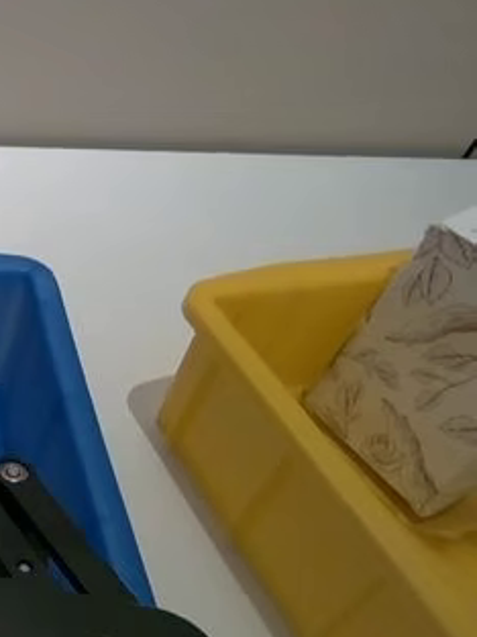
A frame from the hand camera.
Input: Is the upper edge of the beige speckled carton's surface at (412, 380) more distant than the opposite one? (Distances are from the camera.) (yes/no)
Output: No
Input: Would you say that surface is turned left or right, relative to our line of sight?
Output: Left
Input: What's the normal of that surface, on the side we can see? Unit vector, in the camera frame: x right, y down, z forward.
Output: (-0.68, 0.14, -0.72)
